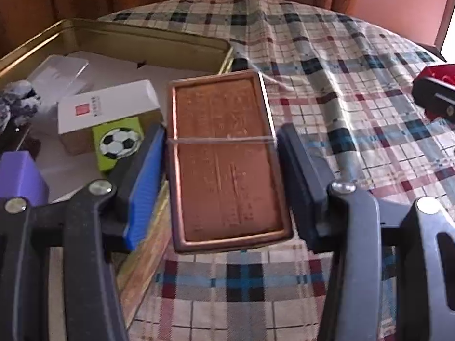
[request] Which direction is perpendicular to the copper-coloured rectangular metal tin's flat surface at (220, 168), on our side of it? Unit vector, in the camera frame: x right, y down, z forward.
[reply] x=-0.06, y=-0.34, z=-0.94
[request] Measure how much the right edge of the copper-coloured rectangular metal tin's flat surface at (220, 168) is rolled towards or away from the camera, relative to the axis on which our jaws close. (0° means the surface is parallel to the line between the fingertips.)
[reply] towards the camera by 5°
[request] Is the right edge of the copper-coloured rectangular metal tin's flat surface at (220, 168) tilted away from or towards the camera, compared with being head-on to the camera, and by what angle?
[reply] towards the camera by 5°
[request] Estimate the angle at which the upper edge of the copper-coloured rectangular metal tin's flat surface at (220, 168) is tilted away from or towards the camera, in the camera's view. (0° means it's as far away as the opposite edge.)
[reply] away from the camera by 20°
